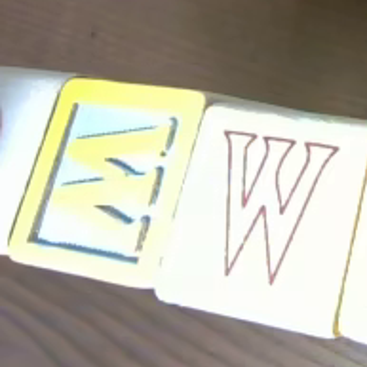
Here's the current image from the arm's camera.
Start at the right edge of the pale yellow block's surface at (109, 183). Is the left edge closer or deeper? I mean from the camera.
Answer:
Deeper.
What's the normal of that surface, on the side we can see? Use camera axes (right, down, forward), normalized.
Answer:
(-0.74, -0.06, -0.67)
